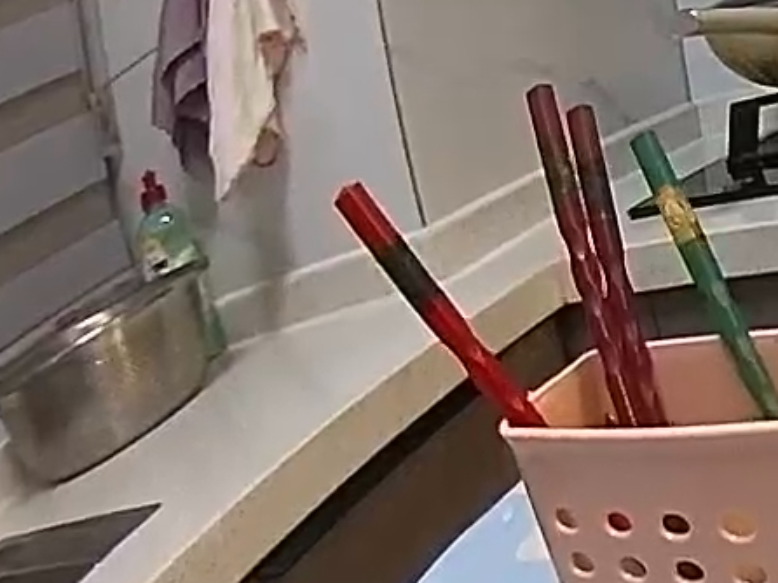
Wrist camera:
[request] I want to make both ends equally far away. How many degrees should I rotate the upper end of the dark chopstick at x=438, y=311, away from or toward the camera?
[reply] Turn it away from the camera by 4 deg
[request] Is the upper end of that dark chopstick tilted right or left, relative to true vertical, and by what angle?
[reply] Left by 22 deg
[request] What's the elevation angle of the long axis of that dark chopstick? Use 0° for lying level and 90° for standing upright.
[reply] 67 deg
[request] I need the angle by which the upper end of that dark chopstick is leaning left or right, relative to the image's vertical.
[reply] Left by 38 deg
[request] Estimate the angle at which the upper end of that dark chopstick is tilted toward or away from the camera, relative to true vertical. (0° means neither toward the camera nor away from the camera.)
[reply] Away by 8 deg
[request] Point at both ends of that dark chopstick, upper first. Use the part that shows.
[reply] x=344, y=187 and x=537, y=433
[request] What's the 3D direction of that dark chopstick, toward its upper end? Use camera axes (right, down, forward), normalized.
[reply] (-0.66, -0.75, -0.02)
